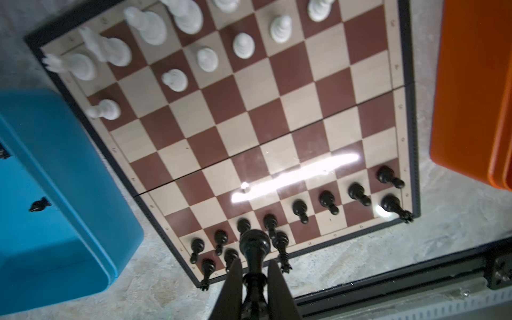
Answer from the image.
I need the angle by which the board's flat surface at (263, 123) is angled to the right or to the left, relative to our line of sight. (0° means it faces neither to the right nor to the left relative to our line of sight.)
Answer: 4° to the right
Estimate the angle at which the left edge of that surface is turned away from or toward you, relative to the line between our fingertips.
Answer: 0°
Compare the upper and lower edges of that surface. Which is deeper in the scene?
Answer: The lower edge
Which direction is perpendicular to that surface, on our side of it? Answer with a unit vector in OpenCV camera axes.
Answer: (0.04, 0.34, -0.94)
